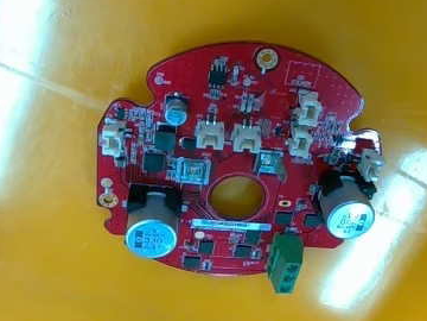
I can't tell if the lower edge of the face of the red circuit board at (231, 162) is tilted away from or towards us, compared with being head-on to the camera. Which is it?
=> away
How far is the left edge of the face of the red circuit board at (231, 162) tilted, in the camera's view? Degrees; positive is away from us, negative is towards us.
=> -5
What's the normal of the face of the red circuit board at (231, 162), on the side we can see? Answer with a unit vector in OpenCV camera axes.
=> (0.04, 0.53, -0.85)
